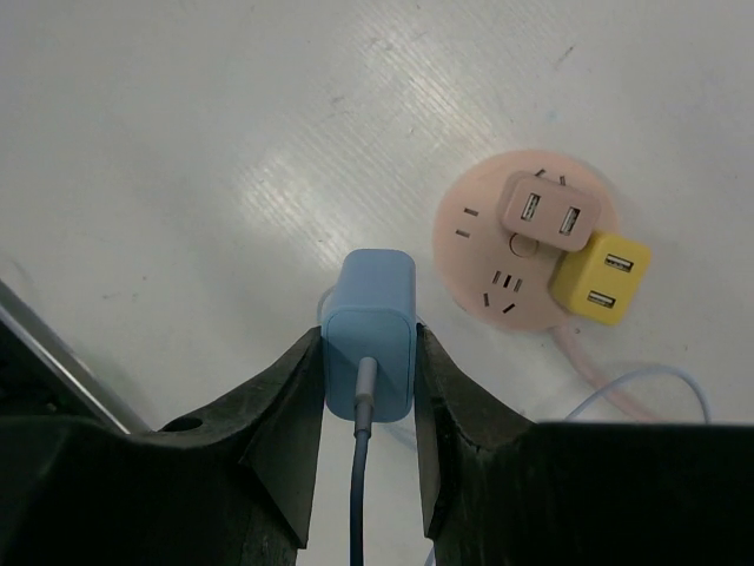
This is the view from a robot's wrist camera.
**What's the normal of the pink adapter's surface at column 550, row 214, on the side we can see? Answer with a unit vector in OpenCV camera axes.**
(-0.21, 0.23, -0.95)

